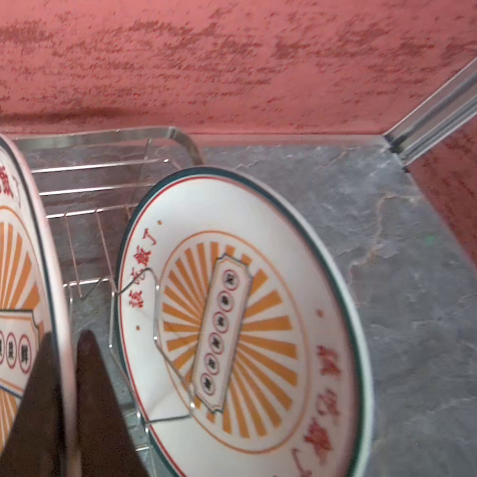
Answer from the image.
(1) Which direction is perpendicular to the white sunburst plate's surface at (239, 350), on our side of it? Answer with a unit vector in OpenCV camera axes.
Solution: (-0.64, -0.01, -0.77)
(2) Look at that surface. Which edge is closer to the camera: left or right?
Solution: the right edge
